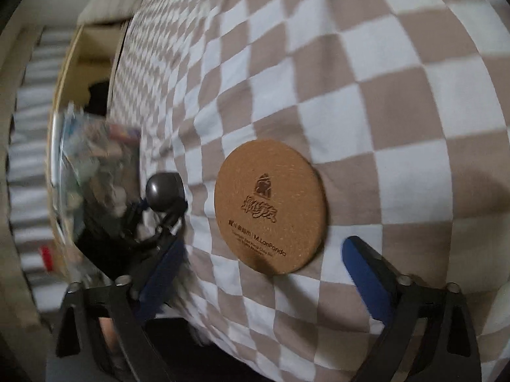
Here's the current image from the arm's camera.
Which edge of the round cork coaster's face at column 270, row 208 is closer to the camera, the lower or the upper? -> Upper.
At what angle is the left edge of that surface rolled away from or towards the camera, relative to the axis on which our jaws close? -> 41 deg away.
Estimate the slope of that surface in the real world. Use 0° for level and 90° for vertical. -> 2 deg.
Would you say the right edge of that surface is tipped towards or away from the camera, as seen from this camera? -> Towards.
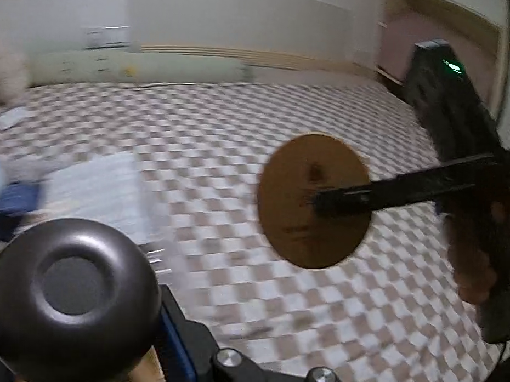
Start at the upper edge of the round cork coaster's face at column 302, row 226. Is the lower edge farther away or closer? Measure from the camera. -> Closer.
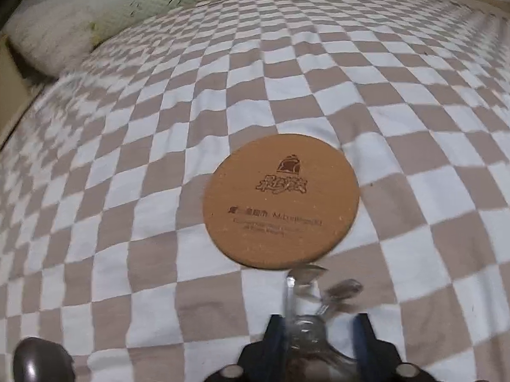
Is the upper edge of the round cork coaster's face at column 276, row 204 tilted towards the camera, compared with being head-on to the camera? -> Nope.
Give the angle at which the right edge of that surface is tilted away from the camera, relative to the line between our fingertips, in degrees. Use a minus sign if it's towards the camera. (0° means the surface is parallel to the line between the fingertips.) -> -2
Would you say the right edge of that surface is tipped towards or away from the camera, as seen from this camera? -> Towards.
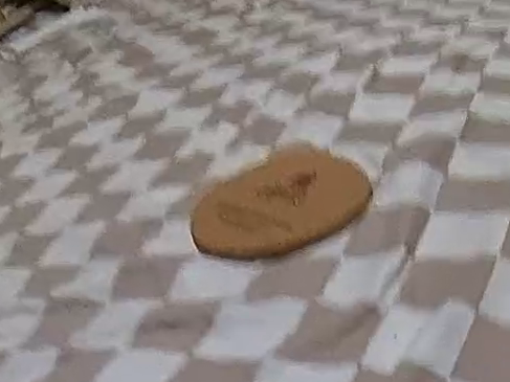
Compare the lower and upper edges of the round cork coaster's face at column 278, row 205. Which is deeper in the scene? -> Upper.
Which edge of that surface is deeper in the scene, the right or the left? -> Left.
